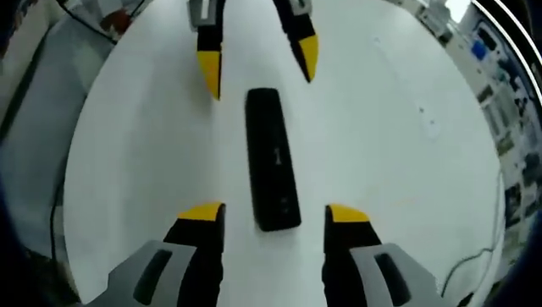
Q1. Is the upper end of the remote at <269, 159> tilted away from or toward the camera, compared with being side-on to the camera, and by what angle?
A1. away from the camera by 20 deg

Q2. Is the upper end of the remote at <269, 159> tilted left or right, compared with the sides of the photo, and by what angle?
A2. left by 7 deg

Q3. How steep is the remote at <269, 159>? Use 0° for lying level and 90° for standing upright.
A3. 1 deg

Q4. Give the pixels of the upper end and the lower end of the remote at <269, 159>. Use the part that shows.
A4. <261, 87> and <278, 230>

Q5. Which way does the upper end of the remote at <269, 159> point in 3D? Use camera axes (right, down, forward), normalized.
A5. [-0.12, -0.94, 0.32]

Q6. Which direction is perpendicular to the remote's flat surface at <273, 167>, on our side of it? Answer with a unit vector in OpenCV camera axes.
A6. [0.07, -0.33, -0.94]

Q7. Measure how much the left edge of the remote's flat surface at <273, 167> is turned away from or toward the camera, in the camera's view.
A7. toward the camera by 5 deg

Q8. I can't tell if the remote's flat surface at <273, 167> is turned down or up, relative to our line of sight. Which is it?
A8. up

